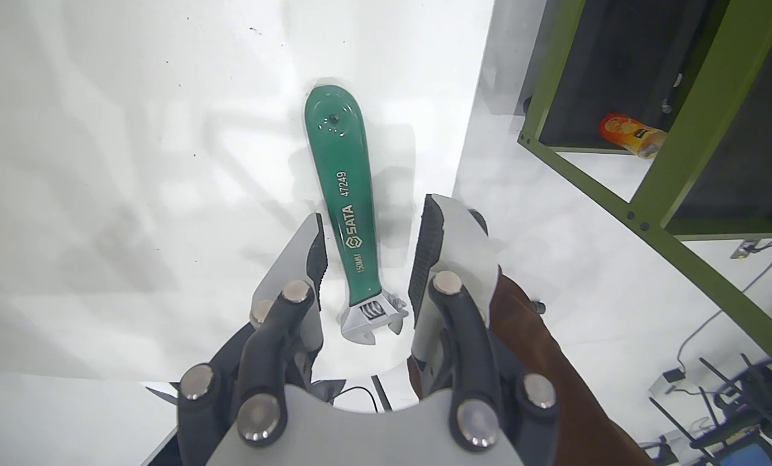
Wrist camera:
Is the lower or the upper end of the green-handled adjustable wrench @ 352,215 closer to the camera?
The upper end
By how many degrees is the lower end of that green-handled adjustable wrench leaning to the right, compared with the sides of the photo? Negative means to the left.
12
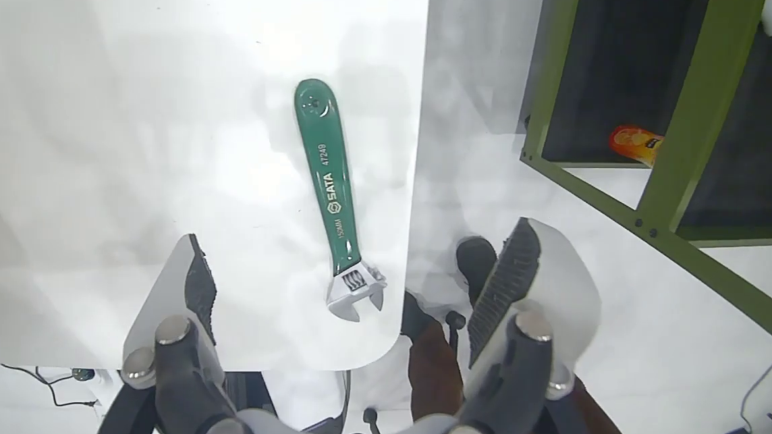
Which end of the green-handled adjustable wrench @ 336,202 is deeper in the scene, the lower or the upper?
The lower end
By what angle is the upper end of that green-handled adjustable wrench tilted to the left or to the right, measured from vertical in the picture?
12° to the left
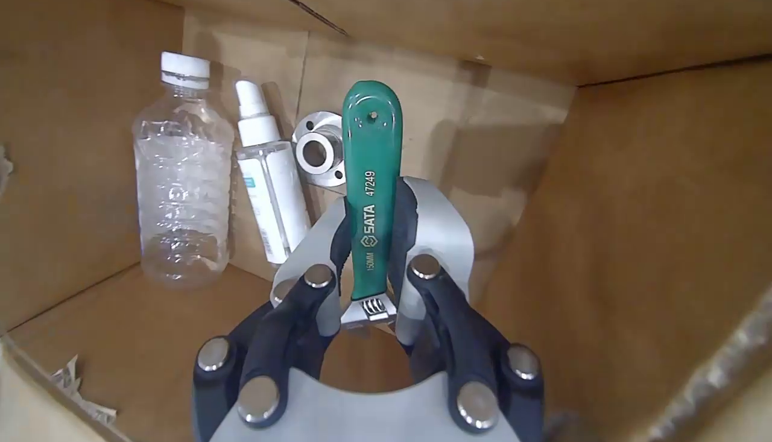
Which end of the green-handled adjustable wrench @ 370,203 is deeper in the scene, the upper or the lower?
The lower end
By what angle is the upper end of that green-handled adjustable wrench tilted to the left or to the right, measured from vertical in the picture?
0°
